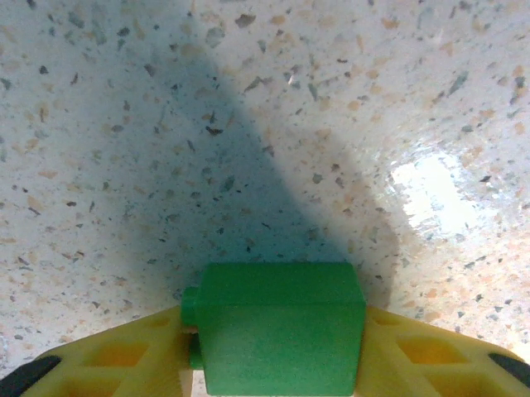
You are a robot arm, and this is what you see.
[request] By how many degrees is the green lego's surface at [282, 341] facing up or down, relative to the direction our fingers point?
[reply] up by 4 degrees
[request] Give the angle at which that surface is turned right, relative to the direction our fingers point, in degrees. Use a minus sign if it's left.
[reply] 0
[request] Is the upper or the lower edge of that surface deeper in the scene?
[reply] lower
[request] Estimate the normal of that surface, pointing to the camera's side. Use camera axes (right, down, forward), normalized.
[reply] [-0.01, 0.37, -0.93]
